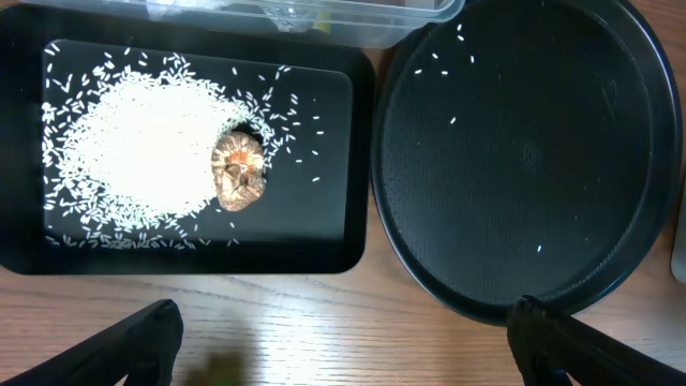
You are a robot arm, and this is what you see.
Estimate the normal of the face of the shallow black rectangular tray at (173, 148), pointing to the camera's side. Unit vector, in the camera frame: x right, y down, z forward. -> [0.21, 0.10, -0.97]
